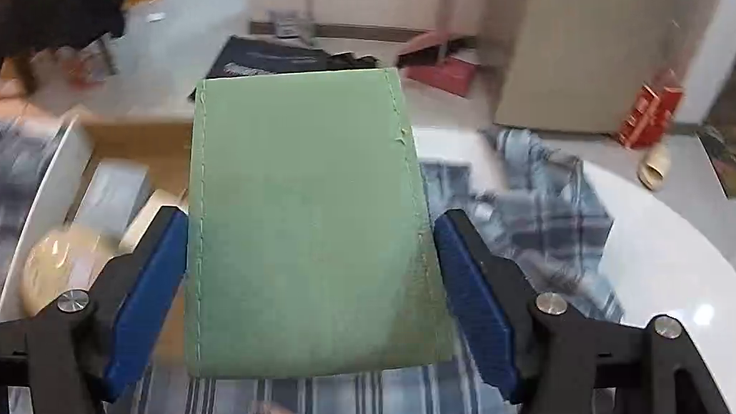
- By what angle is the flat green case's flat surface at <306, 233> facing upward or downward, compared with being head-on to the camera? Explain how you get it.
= Normal (right, down, forward): [0.08, -0.33, -0.94]
Result: 16° upward
